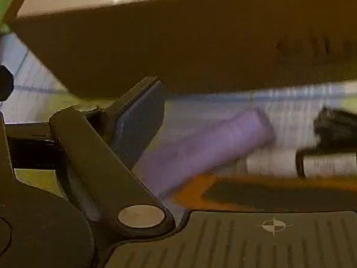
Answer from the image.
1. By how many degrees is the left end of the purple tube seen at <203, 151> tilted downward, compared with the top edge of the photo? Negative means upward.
25
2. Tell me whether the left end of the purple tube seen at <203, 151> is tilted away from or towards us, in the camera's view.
Away.
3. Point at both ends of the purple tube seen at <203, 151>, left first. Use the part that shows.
<137, 180> and <269, 120>
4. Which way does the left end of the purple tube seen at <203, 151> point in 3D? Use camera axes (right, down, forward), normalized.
x=-0.82, y=0.40, z=0.41
